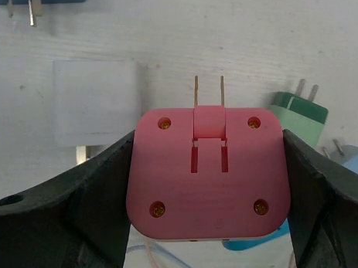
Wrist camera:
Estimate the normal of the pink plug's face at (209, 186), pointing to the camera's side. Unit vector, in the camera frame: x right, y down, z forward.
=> (-0.11, -0.34, -0.93)
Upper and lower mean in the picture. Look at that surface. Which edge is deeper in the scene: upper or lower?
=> The upper edge
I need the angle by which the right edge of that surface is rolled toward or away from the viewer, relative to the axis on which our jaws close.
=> Away from the viewer by 2 deg
